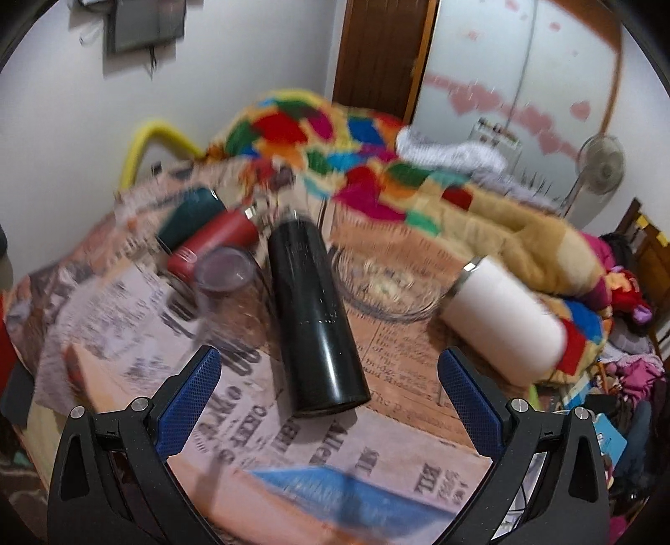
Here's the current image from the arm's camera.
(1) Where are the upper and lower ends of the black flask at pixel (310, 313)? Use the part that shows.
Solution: (290, 212) and (332, 414)
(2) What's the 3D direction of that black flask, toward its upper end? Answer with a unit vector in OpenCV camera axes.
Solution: (-0.23, -0.78, 0.58)
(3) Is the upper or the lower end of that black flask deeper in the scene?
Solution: The upper end.
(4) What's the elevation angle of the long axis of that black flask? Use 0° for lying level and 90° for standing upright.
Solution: 3 degrees.
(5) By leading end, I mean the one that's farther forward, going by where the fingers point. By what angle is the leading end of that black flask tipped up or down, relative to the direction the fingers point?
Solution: Up by 39 degrees.
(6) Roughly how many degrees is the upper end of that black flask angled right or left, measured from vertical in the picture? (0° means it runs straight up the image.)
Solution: Left by 12 degrees.
